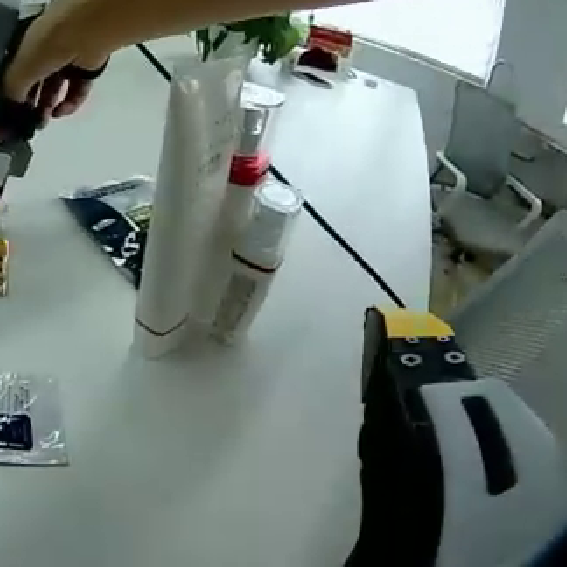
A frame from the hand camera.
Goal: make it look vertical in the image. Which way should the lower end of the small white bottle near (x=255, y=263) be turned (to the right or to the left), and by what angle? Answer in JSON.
{"turn": "right", "degrees": 20}
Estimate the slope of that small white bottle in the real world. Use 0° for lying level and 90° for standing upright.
87 degrees
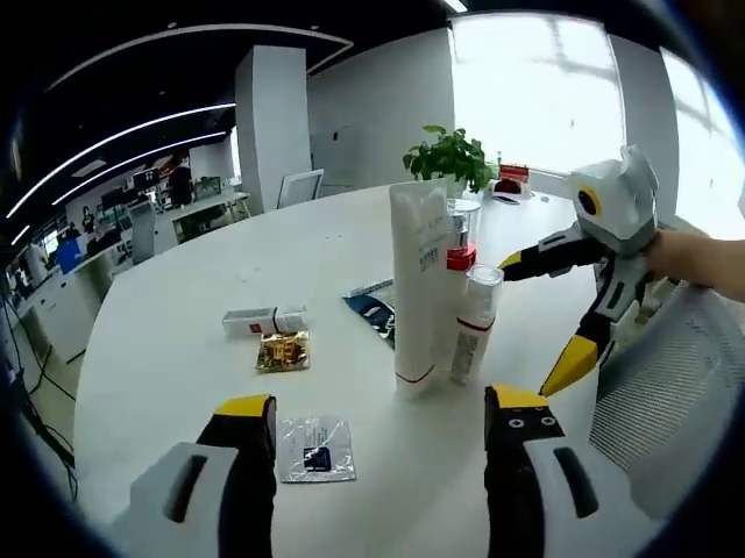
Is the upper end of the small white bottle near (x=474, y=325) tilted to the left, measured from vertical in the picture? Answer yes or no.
No
